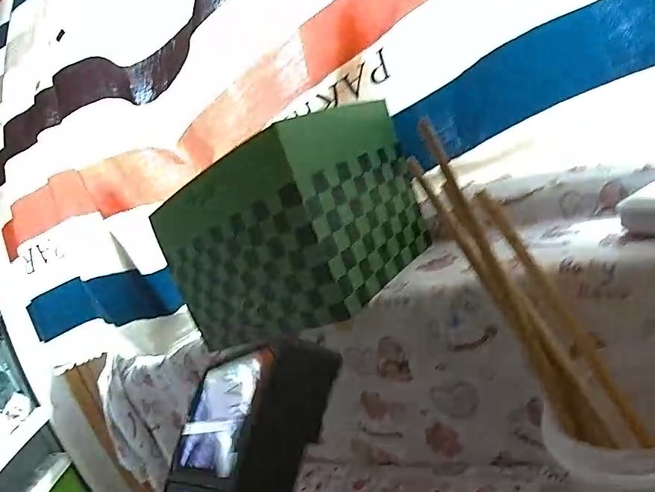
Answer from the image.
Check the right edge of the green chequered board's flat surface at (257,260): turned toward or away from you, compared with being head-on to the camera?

Toward

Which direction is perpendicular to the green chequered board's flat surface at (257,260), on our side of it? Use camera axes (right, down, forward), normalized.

(-0.55, 0.36, -0.75)

